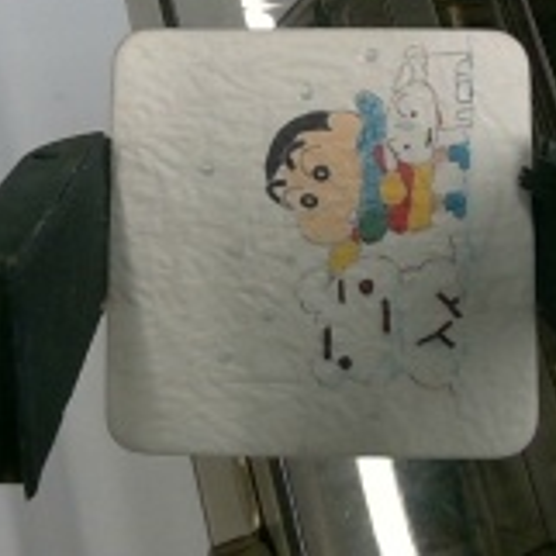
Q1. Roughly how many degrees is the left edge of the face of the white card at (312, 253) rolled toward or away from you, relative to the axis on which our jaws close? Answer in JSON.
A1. {"direction": "away", "degrees": 3}

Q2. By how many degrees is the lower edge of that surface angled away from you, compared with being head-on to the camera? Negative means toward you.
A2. 5

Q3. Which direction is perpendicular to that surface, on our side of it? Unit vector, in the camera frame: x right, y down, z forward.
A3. x=-0.02, y=0.11, z=-0.99

